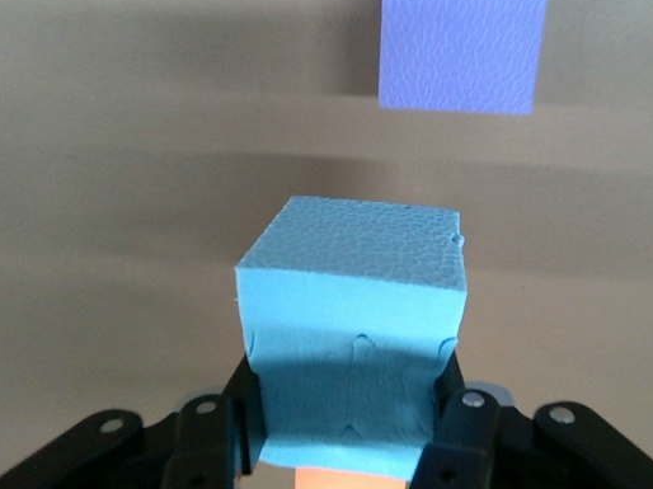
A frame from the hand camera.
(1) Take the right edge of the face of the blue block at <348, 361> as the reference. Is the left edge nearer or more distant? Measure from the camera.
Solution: more distant
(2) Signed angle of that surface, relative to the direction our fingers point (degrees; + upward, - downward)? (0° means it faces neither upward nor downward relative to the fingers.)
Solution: -11
